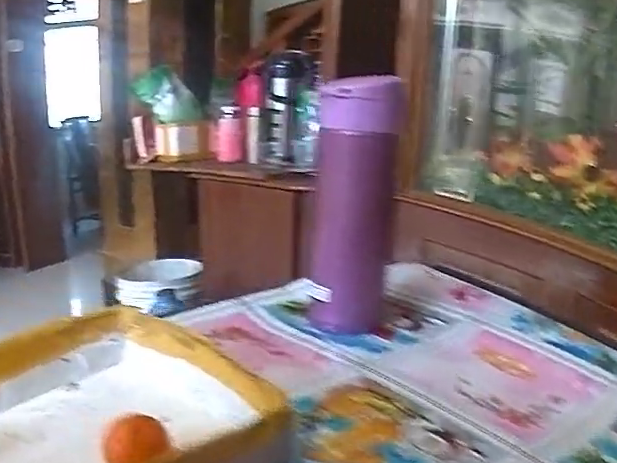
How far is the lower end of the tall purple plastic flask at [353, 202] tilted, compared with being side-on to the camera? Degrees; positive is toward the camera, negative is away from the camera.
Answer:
-8
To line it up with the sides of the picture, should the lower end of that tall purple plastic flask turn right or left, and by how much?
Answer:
Turn it right by 5 degrees.
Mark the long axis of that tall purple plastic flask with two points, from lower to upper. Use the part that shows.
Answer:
[342, 333] and [363, 73]
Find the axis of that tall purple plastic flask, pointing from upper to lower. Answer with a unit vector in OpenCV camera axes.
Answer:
x=-0.05, y=0.98, z=0.19
